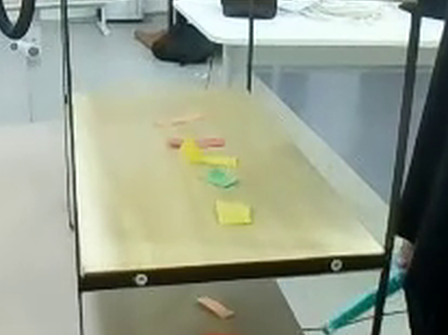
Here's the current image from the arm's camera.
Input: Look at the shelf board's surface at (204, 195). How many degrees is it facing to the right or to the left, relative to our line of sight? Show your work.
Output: Normal (right, down, forward): (0.00, -0.92, -0.38)
Result: 2° left
